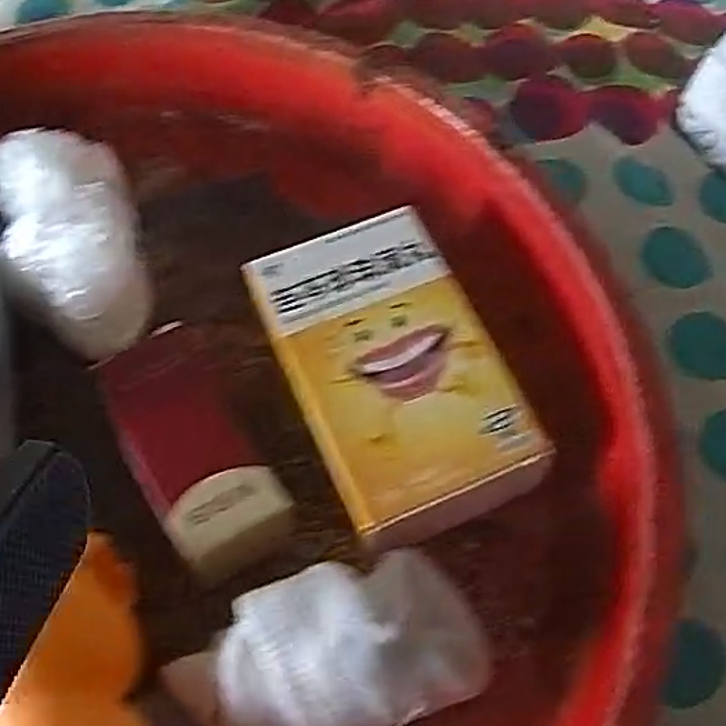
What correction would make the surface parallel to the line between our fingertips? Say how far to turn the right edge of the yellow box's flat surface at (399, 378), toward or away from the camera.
turn it toward the camera by 1°
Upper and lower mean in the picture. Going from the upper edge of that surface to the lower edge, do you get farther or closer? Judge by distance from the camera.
closer
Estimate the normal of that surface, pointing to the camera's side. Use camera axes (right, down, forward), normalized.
[-0.04, -0.48, -0.88]
